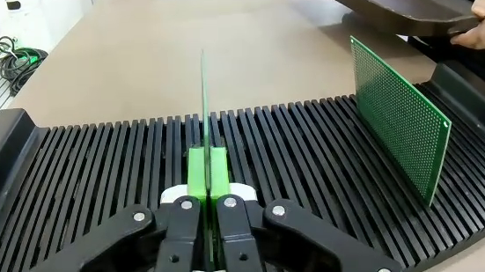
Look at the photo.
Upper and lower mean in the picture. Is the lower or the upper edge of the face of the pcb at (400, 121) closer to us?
upper
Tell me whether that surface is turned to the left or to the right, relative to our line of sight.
left
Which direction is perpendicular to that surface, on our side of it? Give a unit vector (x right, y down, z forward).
(-0.95, 0.31, 0.02)
